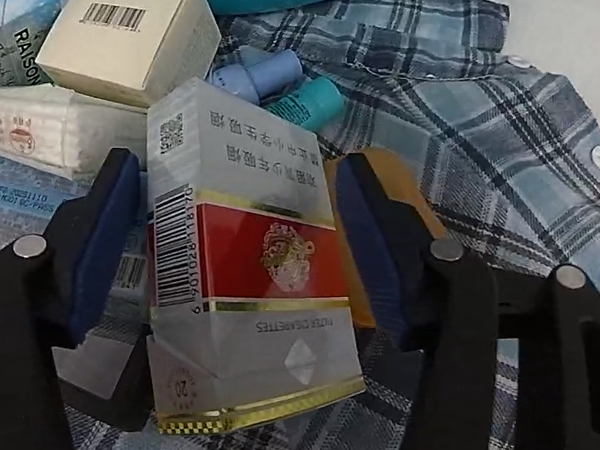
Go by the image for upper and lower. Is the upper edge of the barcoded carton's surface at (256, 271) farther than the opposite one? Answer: Yep
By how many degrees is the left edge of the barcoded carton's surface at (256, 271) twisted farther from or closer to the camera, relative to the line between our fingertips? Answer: 40 degrees closer
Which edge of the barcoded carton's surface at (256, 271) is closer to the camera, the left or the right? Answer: Left
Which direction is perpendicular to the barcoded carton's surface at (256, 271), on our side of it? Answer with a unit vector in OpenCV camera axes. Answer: (0.73, -0.29, -0.61)
